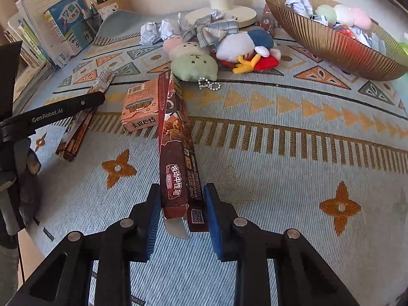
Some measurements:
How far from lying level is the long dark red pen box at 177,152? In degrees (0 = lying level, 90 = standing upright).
3 degrees.

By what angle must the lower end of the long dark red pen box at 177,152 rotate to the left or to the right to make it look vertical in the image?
Turn it to the left by 6 degrees.

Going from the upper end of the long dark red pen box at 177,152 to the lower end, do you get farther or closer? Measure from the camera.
Closer.

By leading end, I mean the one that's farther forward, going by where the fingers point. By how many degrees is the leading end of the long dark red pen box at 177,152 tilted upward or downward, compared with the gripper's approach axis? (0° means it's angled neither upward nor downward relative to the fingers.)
Upward by 38 degrees.

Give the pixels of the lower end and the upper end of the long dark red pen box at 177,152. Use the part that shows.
185,234 and 169,70

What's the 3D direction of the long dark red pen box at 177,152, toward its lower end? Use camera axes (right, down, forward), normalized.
x=0.17, y=0.82, z=-0.55

